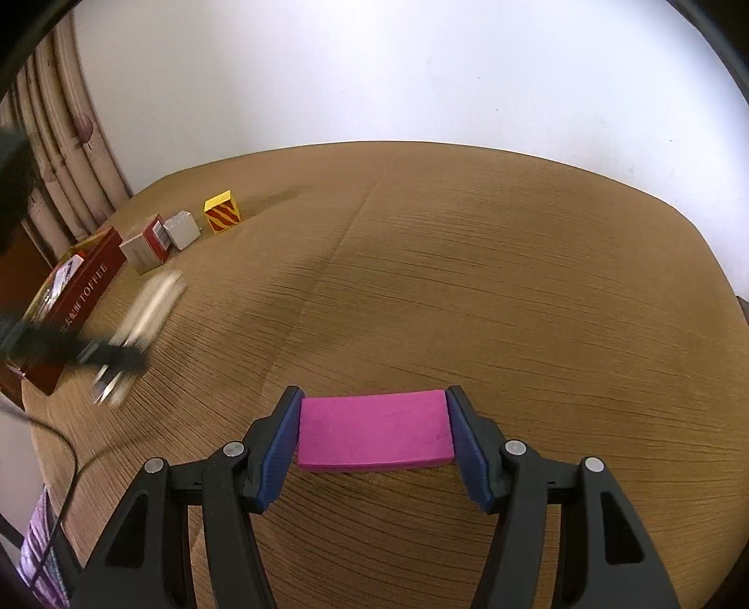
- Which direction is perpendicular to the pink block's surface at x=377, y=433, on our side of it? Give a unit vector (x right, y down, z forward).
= (-0.04, -0.60, -0.80)
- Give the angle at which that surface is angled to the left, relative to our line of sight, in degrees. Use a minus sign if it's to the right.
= 2
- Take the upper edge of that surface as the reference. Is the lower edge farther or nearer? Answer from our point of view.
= nearer
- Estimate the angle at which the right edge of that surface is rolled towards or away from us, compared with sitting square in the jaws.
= towards us by 3°
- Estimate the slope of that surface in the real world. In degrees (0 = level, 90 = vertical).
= 8°
